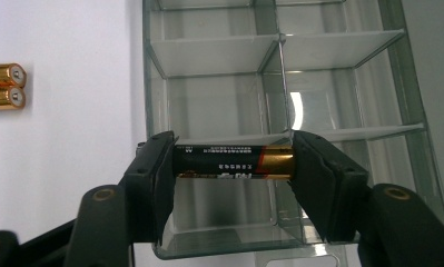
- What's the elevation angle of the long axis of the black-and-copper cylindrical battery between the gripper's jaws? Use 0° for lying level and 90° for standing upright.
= 0 degrees
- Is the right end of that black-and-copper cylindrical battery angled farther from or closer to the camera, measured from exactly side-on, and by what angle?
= Farther by 5 degrees
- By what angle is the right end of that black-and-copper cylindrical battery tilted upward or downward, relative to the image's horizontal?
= Down by 1 degree
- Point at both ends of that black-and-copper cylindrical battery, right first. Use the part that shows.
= (x=294, y=163) and (x=173, y=161)
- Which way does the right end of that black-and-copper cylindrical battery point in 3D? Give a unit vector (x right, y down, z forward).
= (1.00, 0.02, 0.04)
